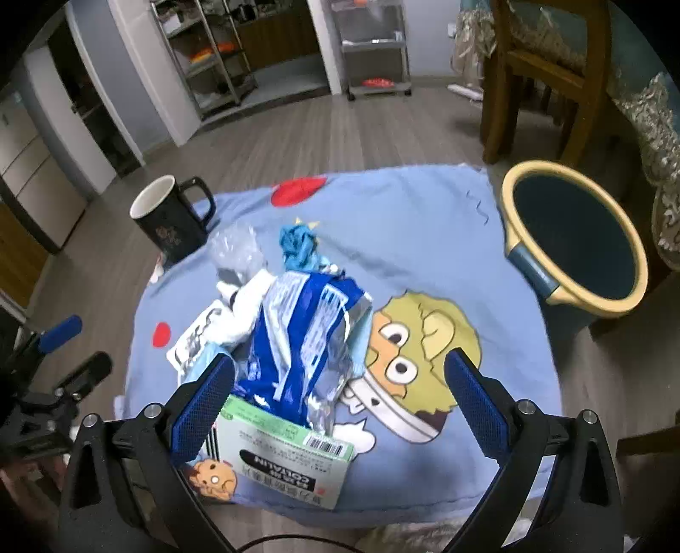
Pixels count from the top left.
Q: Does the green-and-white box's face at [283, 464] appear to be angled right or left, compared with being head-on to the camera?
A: left
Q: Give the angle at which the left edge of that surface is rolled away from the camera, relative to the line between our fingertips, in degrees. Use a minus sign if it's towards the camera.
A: 16
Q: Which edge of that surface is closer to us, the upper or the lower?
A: the upper edge
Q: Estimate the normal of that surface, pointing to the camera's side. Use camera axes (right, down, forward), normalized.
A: [-0.27, 0.08, -0.96]
